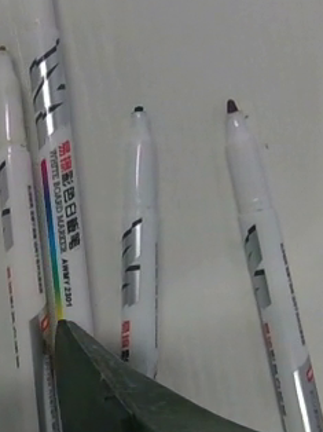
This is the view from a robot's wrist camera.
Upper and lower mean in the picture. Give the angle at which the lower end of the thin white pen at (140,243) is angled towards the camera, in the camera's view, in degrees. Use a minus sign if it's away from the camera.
3
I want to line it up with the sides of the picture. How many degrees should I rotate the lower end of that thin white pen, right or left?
0°
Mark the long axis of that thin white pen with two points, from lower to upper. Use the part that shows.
(140,377) and (139,106)
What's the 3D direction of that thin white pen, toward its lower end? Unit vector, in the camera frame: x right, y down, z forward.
x=0.02, y=0.99, z=-0.10
